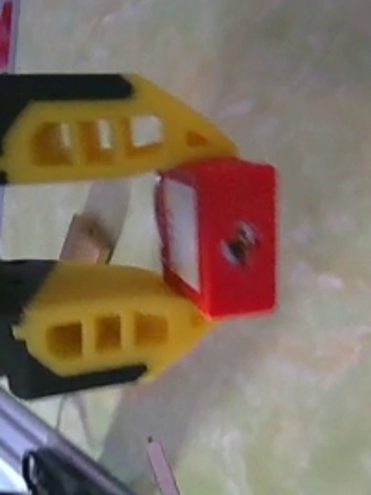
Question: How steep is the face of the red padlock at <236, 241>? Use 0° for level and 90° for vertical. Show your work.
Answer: Normal (right, down, forward): (0.26, 0.17, -0.95)
Up: (-0.78, -0.04, -0.62)
Result: 67°

